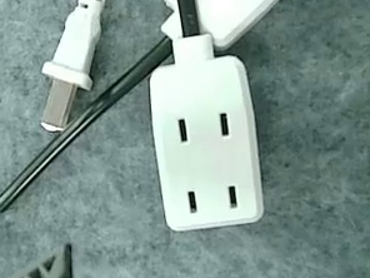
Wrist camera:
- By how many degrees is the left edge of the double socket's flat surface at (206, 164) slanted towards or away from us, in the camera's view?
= Towards us by 4°.
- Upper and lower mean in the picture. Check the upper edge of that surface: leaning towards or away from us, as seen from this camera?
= Towards us.
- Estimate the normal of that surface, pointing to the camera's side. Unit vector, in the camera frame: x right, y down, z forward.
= x=0.04, y=0.12, z=-0.99
